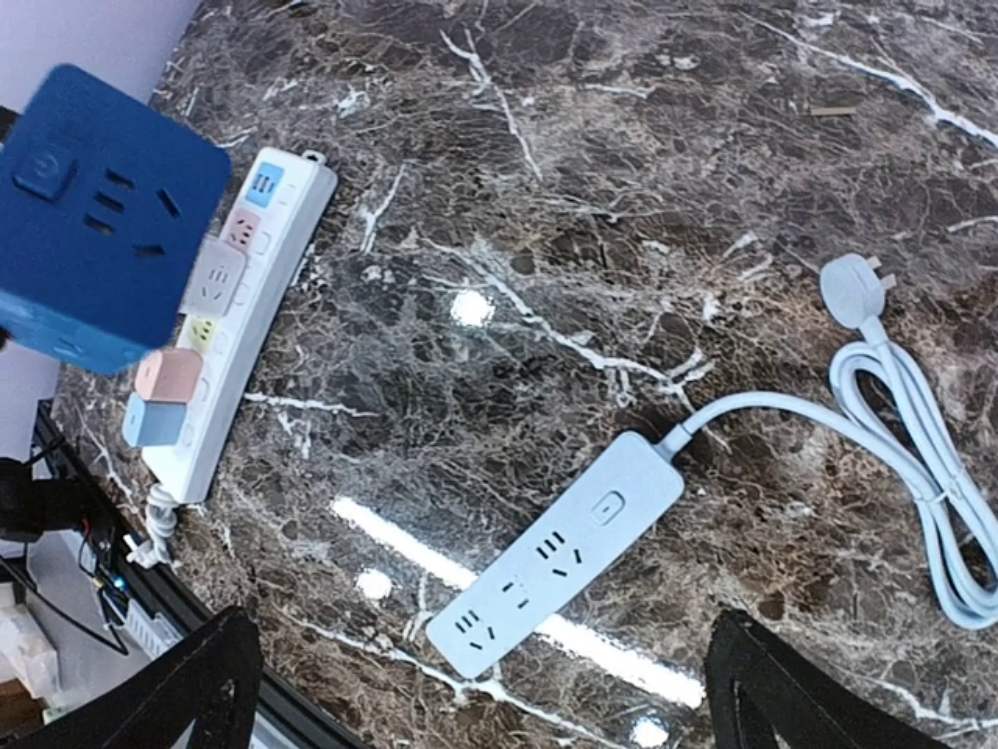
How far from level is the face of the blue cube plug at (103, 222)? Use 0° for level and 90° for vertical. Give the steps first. Normal (right, down, forward): (0.82, -0.09, -0.57)
Up: (-0.37, -0.09, -0.93)
Result: 76°
